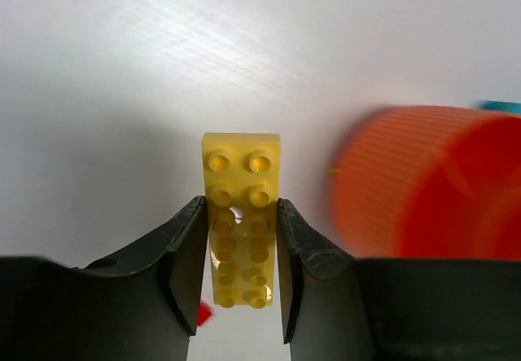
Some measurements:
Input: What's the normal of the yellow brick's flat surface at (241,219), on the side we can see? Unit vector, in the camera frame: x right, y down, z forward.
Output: x=0.05, y=0.44, z=-0.89
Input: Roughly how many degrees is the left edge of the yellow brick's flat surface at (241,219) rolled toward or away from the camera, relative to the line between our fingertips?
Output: toward the camera by 2°
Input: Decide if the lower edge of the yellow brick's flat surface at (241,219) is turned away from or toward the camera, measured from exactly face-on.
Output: away from the camera
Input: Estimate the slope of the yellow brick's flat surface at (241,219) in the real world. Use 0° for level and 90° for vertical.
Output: 19°
